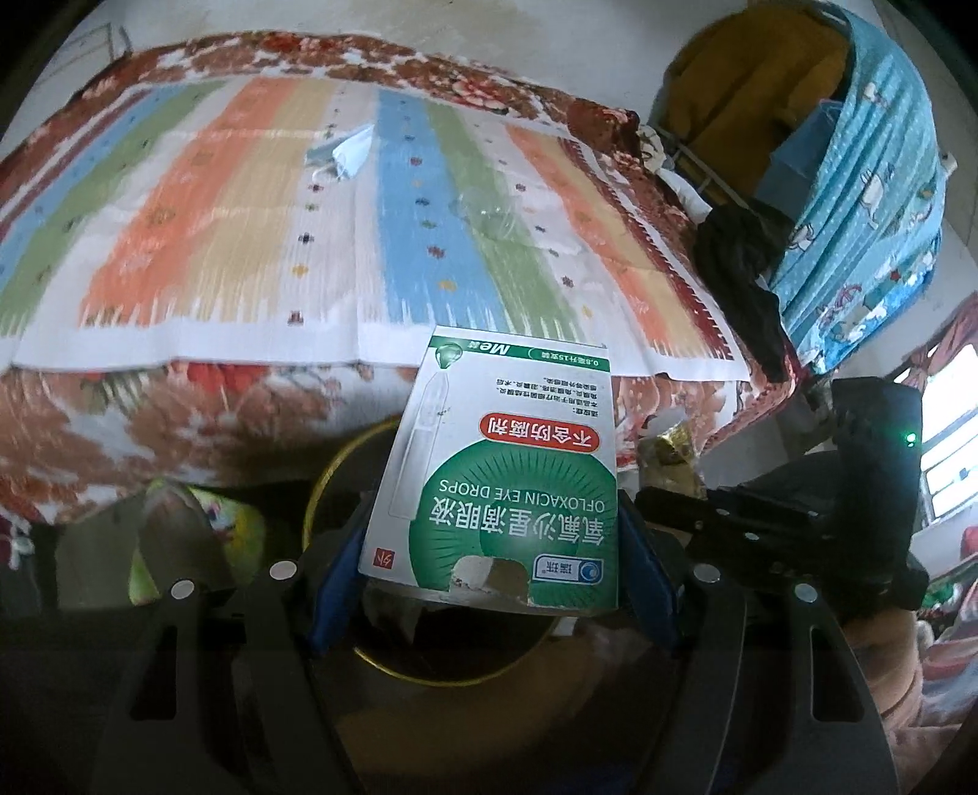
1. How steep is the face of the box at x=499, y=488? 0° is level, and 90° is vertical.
22 degrees
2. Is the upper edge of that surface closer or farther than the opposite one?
Farther
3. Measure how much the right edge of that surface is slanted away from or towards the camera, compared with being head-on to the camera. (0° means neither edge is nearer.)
Away from the camera by 4 degrees
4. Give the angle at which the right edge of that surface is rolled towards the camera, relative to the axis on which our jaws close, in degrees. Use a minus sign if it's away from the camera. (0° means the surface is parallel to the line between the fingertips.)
-3
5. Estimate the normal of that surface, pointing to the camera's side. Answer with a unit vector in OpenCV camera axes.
[0.05, -0.61, -0.79]
